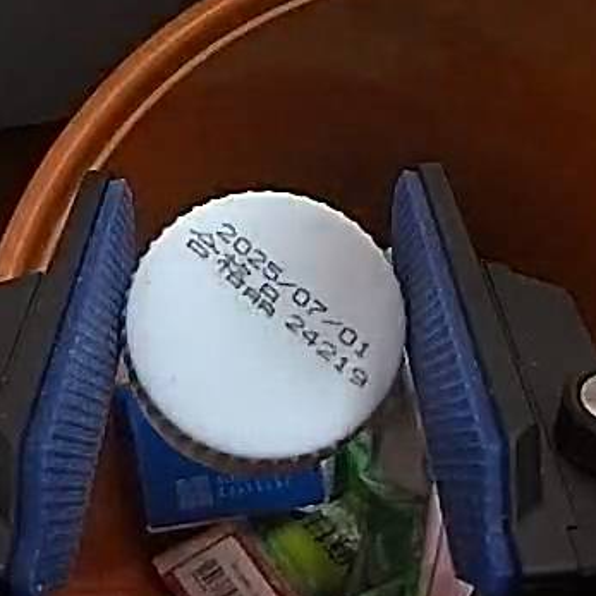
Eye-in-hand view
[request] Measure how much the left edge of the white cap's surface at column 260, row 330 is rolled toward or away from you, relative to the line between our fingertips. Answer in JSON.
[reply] {"direction": "toward", "degrees": 1}
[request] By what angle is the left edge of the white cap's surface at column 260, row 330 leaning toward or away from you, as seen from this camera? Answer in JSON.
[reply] {"direction": "toward", "degrees": 1}
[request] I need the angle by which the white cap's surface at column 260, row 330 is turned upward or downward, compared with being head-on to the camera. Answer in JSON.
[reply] {"direction": "up", "degrees": 13}
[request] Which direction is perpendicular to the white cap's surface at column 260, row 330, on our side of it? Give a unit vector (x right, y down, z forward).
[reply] (0.05, -0.26, -0.96)
